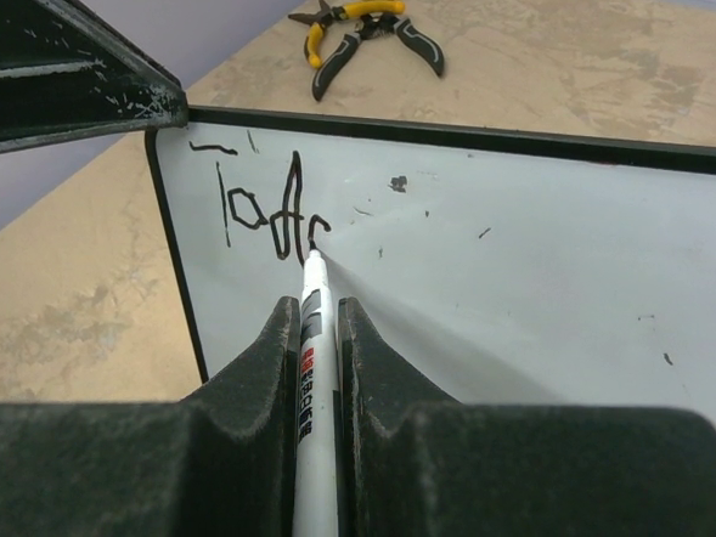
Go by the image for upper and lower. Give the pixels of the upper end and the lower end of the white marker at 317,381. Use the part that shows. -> 316,243 and 319,536
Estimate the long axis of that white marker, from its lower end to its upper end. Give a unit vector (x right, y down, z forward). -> x=-0.08, y=-0.37, z=0.93
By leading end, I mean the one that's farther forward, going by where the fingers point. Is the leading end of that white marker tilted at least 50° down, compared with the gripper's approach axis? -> no
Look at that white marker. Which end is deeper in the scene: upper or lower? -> upper
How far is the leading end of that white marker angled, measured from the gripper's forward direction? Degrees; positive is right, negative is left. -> -1
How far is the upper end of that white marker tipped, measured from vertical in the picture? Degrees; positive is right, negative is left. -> 0
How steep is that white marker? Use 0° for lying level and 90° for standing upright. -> 31°
